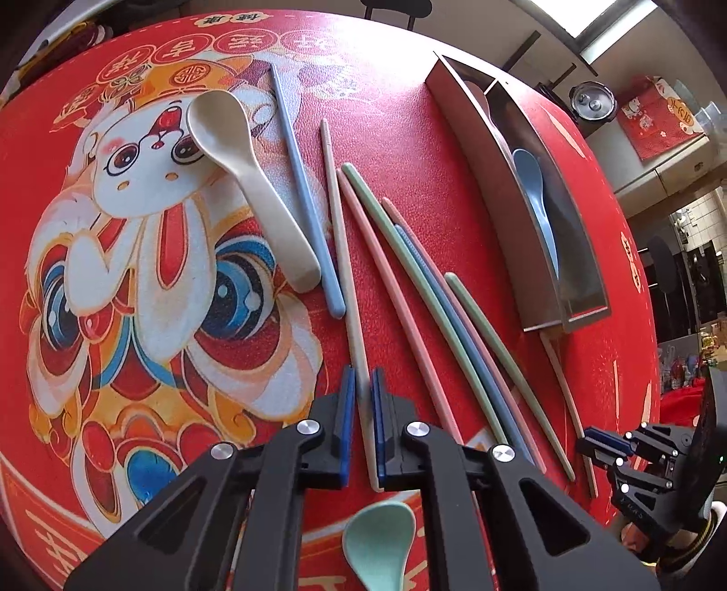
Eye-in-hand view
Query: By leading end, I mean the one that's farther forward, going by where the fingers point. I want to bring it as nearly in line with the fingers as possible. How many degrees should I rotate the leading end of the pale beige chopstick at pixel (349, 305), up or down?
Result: Turn it 61 degrees down.
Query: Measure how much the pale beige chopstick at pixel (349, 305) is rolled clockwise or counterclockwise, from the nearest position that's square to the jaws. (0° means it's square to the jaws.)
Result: 10 degrees counterclockwise.
